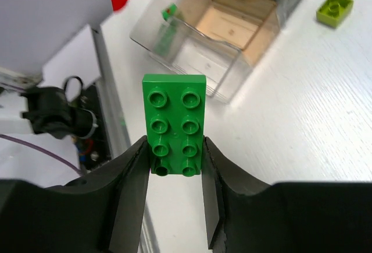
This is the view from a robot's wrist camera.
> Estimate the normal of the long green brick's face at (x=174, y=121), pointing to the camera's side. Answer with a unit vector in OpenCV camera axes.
(-0.04, 0.53, -0.85)
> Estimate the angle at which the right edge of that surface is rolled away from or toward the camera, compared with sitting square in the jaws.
2 degrees toward
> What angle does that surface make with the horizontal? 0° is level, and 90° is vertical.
50 degrees
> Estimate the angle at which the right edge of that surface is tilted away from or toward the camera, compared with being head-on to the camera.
6 degrees toward
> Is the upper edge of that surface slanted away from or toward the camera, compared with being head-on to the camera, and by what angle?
31 degrees toward
